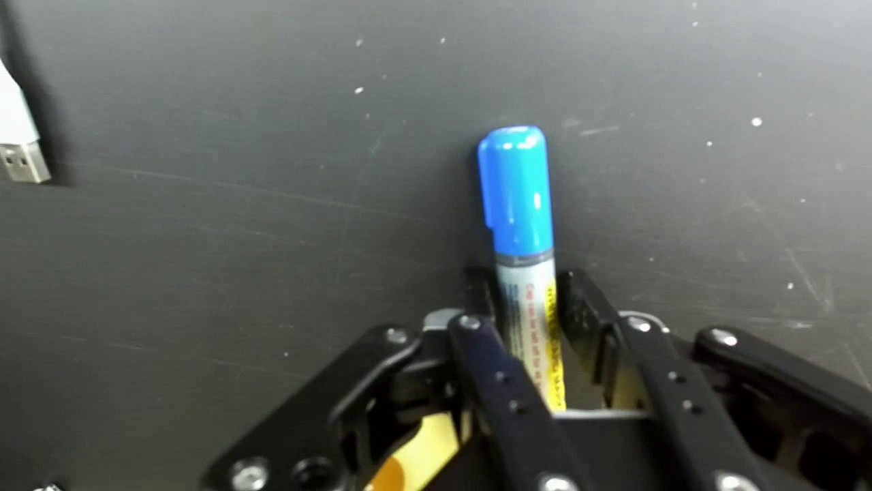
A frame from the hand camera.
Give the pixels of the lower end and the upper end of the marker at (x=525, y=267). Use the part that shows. (x=546, y=411) and (x=505, y=127)
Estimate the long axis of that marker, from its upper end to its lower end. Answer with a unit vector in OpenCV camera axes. (0.19, 0.93, 0.33)
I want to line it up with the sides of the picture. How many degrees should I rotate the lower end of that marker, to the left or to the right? Turn it 8° left
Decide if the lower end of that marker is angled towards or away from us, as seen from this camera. Away
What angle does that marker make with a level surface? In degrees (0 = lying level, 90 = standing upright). 0°
